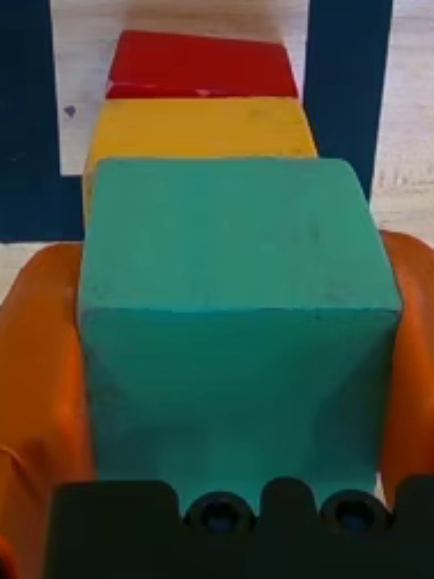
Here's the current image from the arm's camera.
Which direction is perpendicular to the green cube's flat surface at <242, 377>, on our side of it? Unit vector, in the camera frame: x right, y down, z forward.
(0.04, 0.57, -0.82)
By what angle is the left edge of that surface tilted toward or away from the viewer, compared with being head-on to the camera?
toward the viewer by 5 degrees
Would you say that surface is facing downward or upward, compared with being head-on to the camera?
downward
